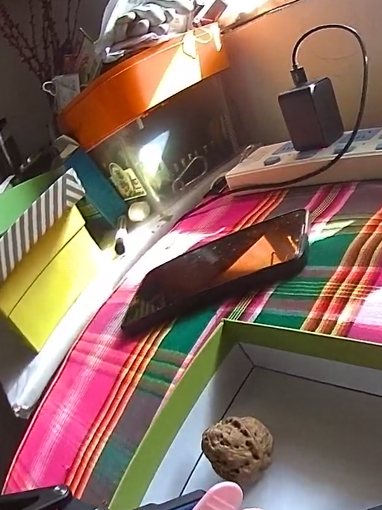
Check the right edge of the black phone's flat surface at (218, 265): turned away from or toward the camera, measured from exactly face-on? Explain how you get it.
Normal (right, down, forward): [-0.52, -0.77, -0.38]
Result: Toward

